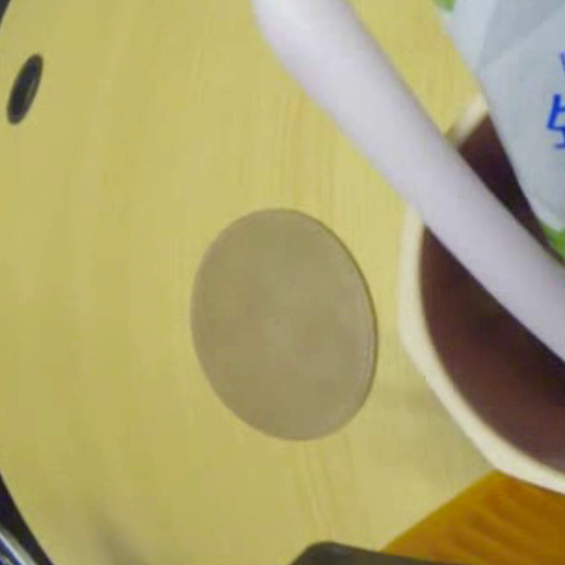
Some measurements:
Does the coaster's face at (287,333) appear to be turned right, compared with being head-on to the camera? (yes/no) no
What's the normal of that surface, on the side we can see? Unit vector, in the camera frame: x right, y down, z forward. [-0.62, -0.06, -0.78]
